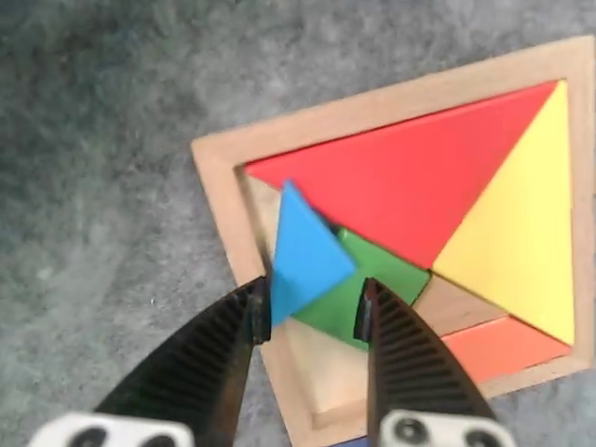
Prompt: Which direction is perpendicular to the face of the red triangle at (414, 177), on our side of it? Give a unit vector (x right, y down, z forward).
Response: (0.14, 0.31, -0.94)

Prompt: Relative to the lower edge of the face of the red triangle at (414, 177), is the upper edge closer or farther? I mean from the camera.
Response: closer

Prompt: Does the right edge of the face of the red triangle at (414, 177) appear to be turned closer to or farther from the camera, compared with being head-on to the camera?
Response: farther

